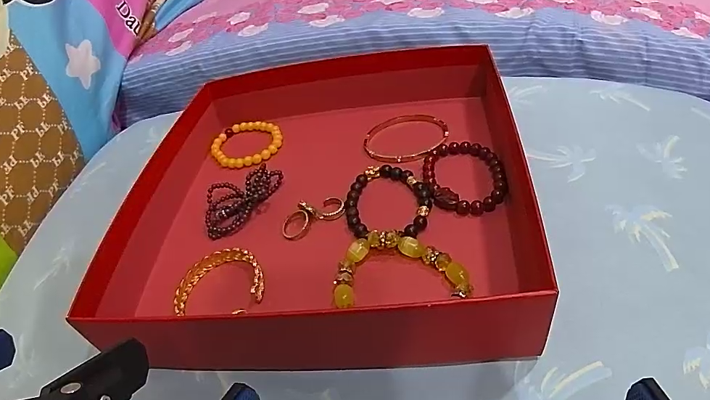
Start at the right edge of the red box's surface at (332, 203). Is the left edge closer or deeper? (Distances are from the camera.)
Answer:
deeper
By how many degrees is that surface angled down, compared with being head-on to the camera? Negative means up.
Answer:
-49
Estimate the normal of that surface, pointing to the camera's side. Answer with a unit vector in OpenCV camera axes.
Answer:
(-0.20, -0.74, -0.65)
